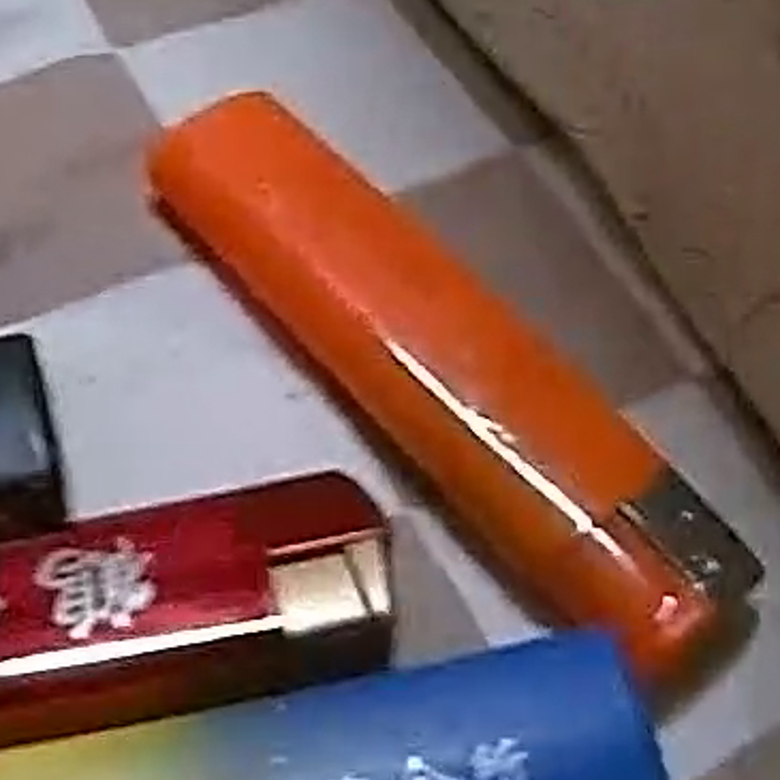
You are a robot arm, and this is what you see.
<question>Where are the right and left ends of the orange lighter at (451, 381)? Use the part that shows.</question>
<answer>(720, 652) and (173, 120)</answer>
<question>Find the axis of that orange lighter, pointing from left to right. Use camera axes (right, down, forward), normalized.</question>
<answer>(0.65, 0.65, -0.39)</answer>
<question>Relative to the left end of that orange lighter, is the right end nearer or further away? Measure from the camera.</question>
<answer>Nearer.</answer>
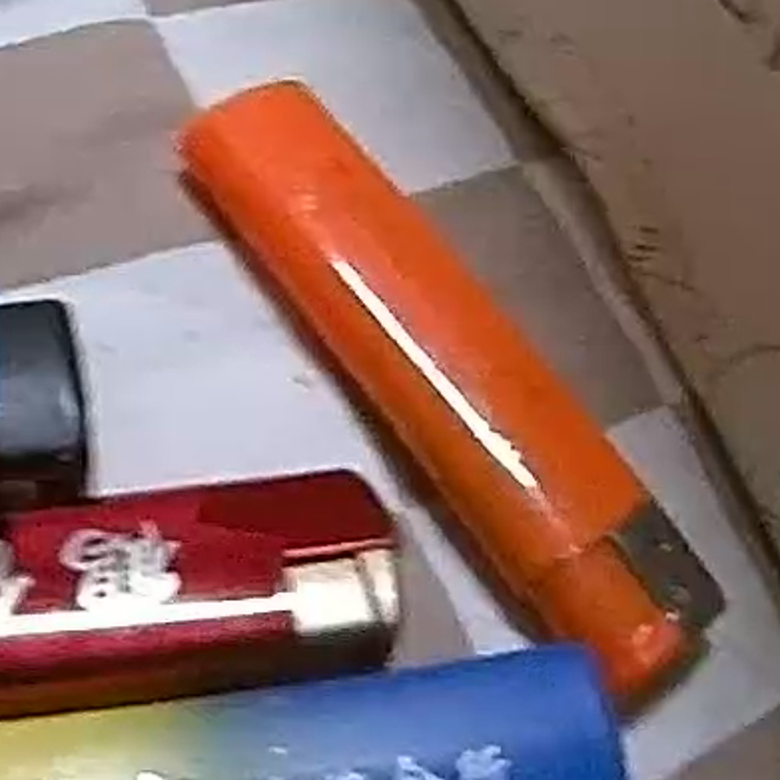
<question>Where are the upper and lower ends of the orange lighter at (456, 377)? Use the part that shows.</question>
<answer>(224, 92) and (673, 672)</answer>
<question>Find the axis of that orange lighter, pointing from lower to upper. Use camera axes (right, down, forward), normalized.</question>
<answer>(-0.58, -0.76, 0.30)</answer>
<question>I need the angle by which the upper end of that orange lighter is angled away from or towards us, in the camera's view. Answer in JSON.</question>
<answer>{"direction": "away", "degrees": 18}</answer>
